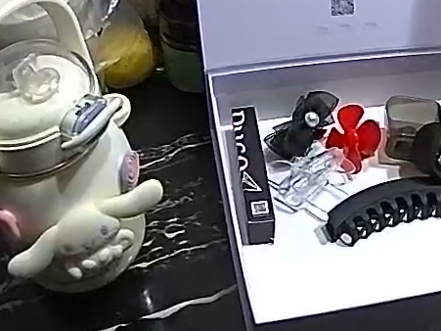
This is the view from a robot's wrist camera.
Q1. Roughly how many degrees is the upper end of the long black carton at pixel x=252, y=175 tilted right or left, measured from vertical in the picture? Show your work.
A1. Ends: upper x=244, y=107; lower x=261, y=244
Result: Left by 7 degrees.

